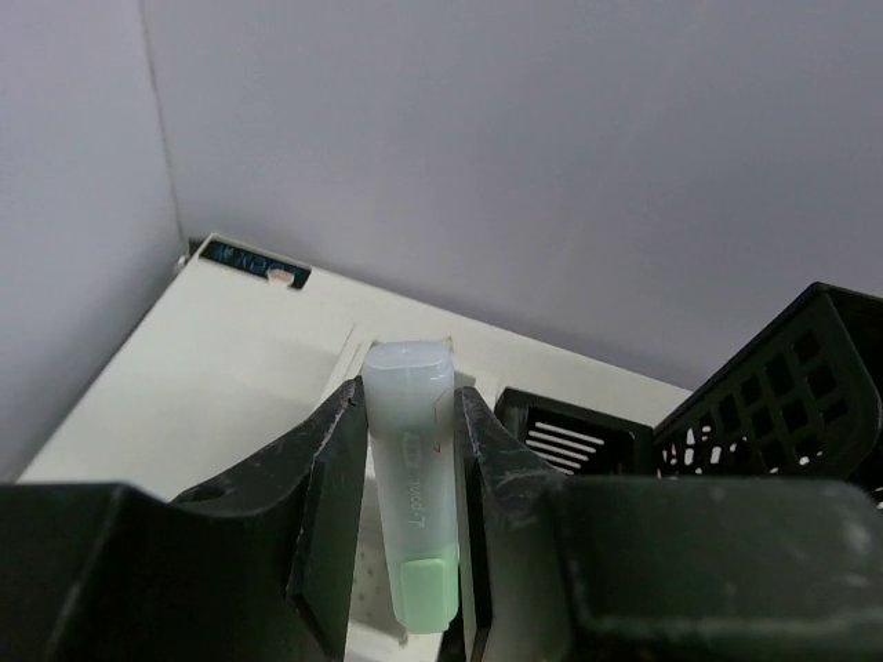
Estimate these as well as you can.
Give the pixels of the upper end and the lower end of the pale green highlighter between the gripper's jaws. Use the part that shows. x=405, y=342 and x=430, y=632
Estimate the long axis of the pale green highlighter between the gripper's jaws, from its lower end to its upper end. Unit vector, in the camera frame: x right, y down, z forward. x=-0.04, y=-0.88, z=-0.48
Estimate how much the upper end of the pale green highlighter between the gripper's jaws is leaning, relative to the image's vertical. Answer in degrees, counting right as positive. -5
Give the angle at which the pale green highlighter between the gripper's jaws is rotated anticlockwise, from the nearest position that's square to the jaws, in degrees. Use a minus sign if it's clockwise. 3
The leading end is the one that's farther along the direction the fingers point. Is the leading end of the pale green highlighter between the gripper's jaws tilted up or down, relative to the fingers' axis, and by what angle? 68 degrees up
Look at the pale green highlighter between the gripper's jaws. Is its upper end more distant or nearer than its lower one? Nearer
